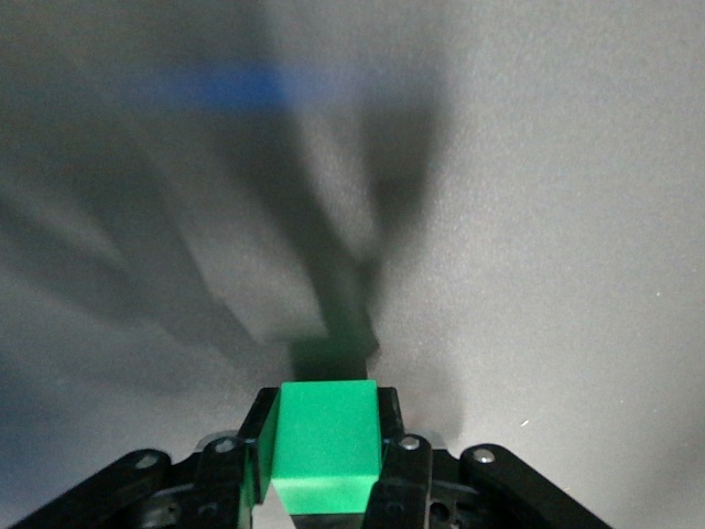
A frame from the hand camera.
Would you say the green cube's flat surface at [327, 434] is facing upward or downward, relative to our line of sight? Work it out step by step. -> Normal (right, down, forward): (-0.07, -0.74, -0.67)
Result: upward
